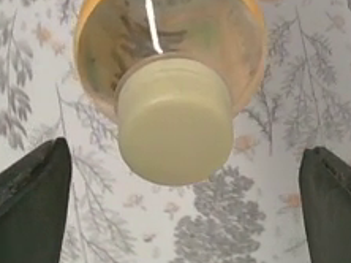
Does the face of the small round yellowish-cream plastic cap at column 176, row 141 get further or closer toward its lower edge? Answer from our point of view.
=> Further.
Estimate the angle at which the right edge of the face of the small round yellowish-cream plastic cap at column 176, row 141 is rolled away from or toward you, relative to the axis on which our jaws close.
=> Away by 4°.
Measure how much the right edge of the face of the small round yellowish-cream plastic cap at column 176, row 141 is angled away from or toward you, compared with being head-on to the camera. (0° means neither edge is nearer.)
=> Away by 3°.
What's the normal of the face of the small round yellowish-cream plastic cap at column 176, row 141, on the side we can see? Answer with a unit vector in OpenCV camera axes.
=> x=0.04, y=0.54, z=-0.84
